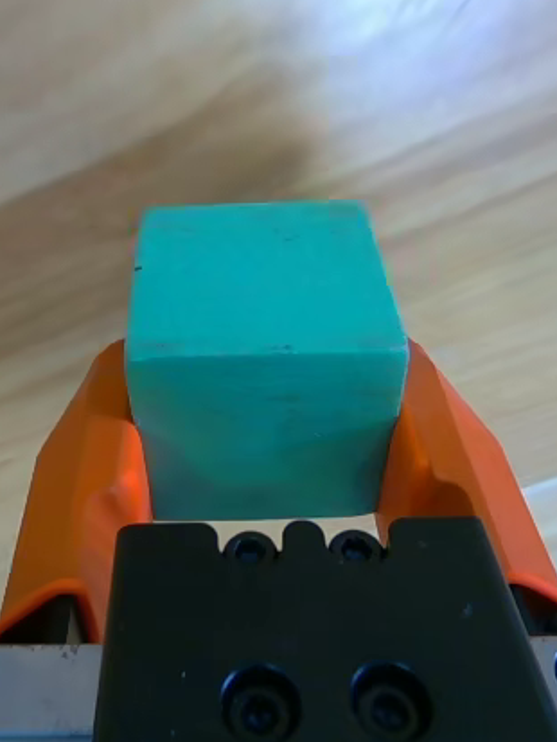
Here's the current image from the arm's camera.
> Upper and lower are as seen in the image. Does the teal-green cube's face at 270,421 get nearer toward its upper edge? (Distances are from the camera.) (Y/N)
Y
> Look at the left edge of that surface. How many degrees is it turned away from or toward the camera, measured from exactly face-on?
5° toward.
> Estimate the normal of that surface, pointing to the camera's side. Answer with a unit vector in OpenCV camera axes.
(0.07, 0.65, -0.76)
